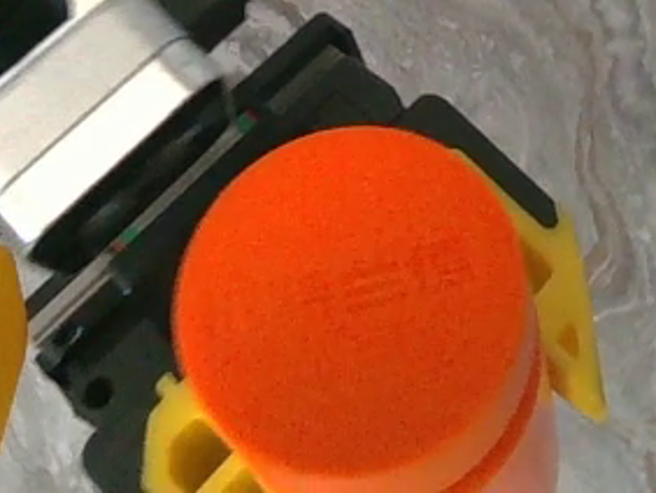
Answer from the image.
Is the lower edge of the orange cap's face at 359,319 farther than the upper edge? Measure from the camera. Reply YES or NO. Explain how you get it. Normal (right, down, forward): (-0.14, -0.40, -0.91)
Result: NO
